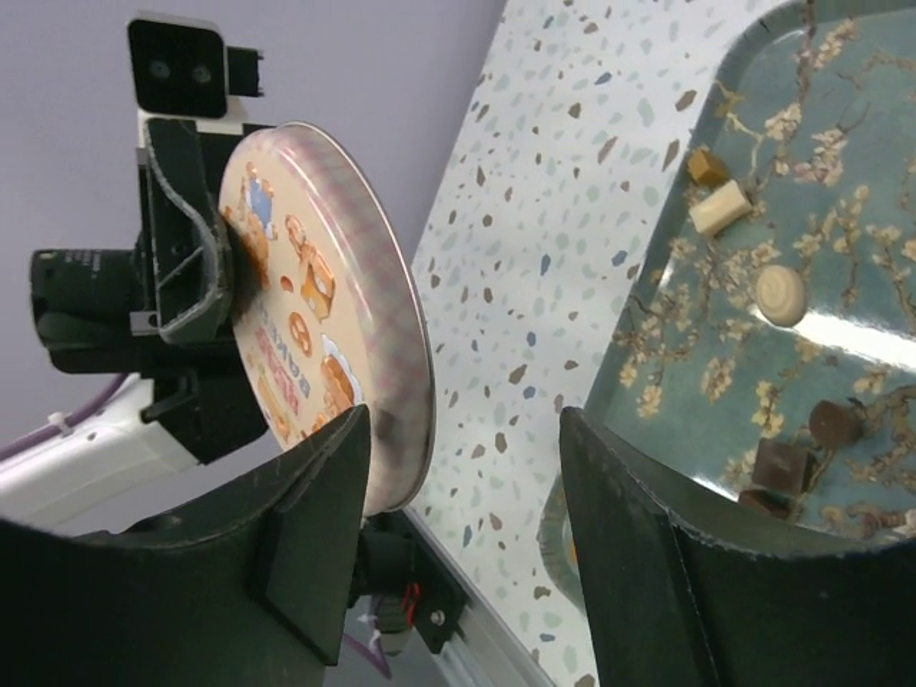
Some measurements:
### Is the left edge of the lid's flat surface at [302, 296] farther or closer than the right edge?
farther

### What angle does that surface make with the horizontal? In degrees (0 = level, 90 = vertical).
27 degrees

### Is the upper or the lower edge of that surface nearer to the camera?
the upper edge

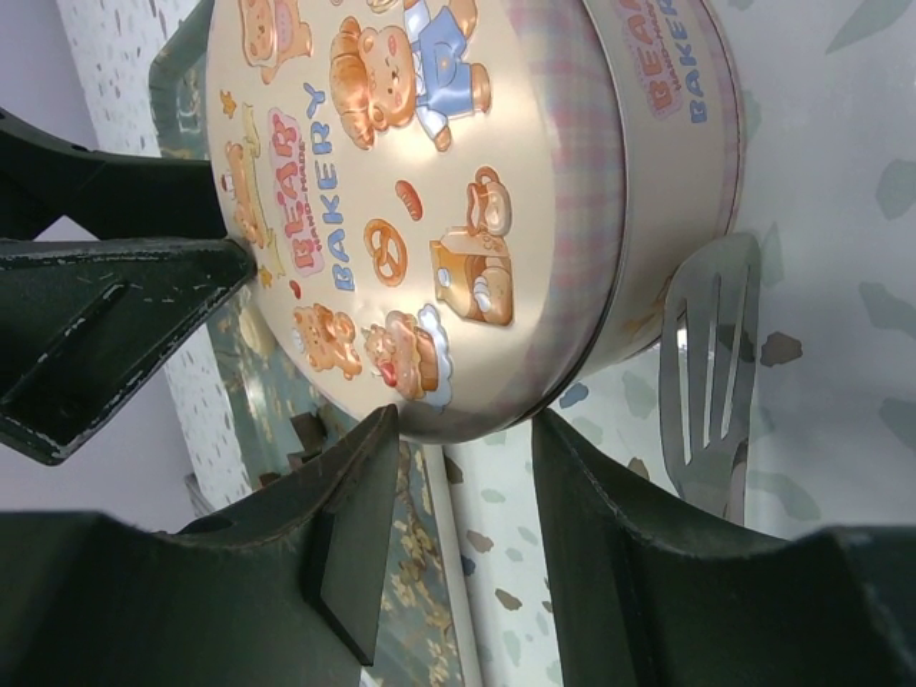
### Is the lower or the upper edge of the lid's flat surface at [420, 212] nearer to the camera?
the upper edge

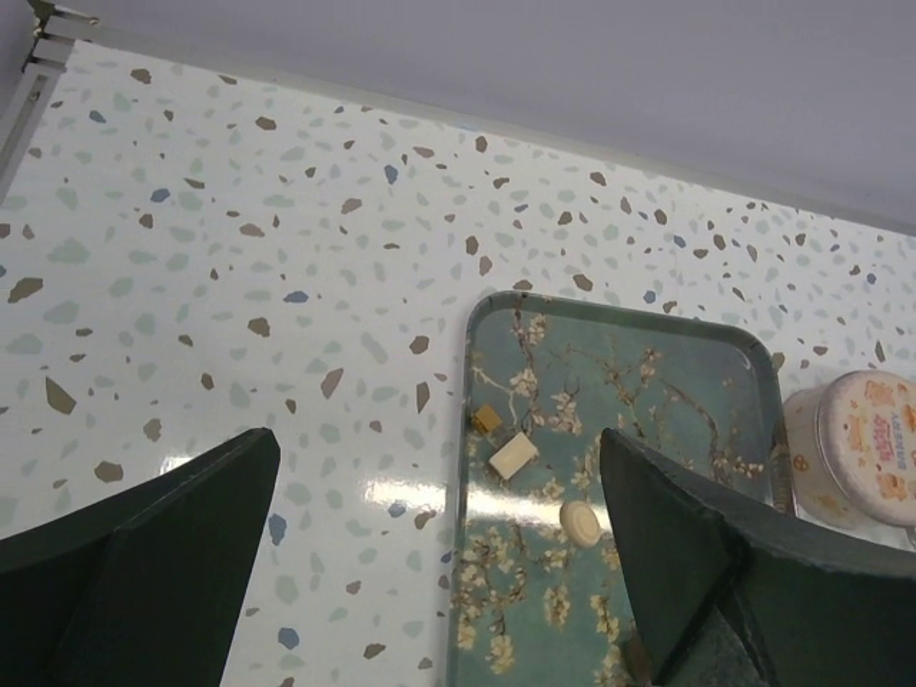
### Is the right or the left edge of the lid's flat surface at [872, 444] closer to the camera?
the left edge

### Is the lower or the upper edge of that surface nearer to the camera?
the lower edge

